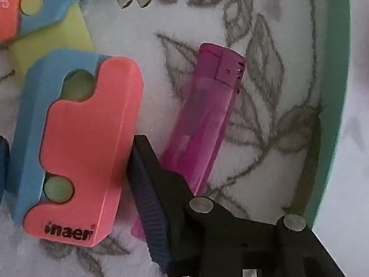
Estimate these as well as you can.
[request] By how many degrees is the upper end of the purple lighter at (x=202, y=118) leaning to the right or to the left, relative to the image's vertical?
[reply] 18° right.
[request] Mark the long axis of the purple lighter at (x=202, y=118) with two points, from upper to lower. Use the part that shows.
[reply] (x=223, y=47) and (x=176, y=188)
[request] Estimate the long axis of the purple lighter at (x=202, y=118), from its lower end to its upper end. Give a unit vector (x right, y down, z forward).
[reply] x=0.33, y=-0.94, z=0.03
